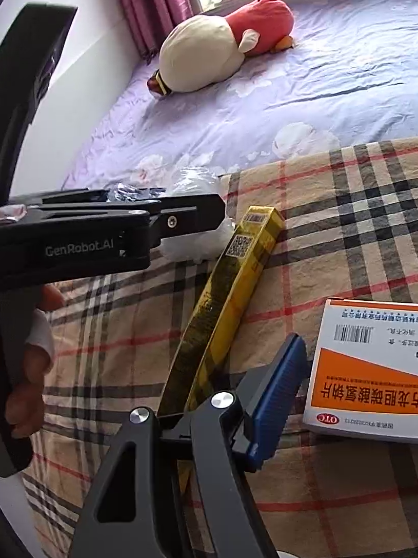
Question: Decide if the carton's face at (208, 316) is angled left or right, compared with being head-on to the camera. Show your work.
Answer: Normal (right, down, forward): [-0.52, -0.47, -0.71]
Result: left

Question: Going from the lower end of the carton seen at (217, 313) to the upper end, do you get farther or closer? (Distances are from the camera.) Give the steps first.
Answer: Ends: upper (273, 207); lower (175, 424)
Axis, lower to upper (right, down, forward): [0.48, -0.85, 0.22]
Result: farther

